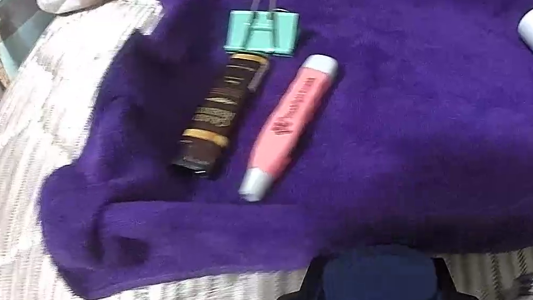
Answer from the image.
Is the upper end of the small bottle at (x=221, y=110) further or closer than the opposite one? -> further
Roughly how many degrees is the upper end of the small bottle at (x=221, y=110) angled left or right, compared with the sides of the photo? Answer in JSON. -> {"direction": "right", "degrees": 28}
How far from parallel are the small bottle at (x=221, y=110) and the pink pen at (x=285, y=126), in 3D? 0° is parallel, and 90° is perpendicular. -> 7 deg
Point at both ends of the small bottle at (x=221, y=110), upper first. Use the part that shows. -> (x=256, y=51) and (x=191, y=172)
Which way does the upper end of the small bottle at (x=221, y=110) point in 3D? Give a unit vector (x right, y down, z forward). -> (0.32, -0.81, 0.49)
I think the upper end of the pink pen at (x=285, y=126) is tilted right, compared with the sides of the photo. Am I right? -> yes
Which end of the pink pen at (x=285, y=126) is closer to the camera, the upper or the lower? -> lower
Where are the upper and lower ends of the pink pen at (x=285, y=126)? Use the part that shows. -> (x=327, y=55) and (x=247, y=200)
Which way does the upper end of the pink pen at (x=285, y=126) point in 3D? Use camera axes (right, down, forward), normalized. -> (0.43, -0.79, 0.43)
